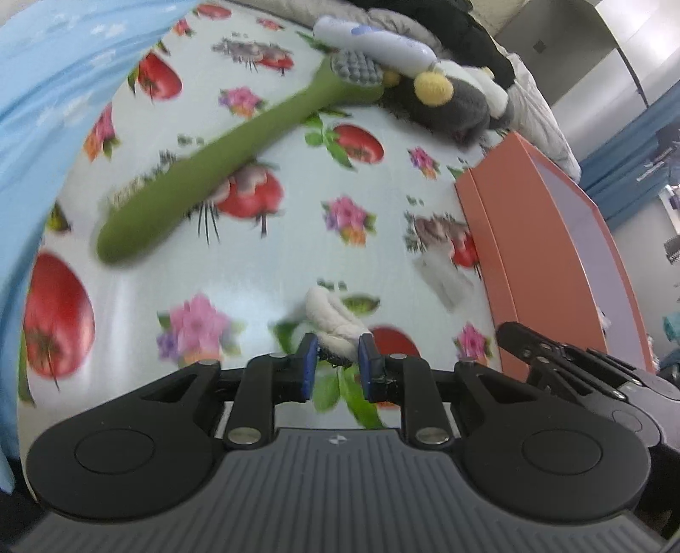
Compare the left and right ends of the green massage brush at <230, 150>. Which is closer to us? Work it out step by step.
Ends: right <376, 62>; left <103, 262>
Axis, left to right (right, down, forward): x=0.40, y=-0.70, z=0.59
Result: Left
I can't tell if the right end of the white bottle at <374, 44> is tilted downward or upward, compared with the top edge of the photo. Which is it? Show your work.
Ends: right <433, 68>; left <314, 25>
Result: Down
